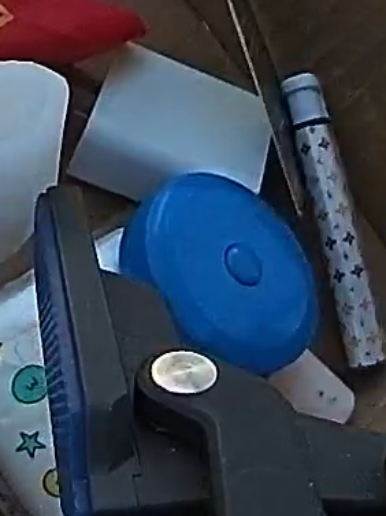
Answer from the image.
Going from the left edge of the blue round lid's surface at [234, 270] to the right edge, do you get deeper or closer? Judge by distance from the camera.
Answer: deeper
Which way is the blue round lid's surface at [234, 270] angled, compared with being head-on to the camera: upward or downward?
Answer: up
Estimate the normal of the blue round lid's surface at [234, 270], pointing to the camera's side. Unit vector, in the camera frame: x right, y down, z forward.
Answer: (0.58, -0.37, -0.72)
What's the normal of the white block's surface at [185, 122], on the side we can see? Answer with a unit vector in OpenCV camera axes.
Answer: (0.35, -0.36, -0.87)
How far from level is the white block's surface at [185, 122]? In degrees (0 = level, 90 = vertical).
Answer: 6°
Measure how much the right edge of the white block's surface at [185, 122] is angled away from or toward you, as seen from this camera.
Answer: 23° away
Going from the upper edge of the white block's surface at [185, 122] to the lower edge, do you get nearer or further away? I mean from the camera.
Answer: nearer
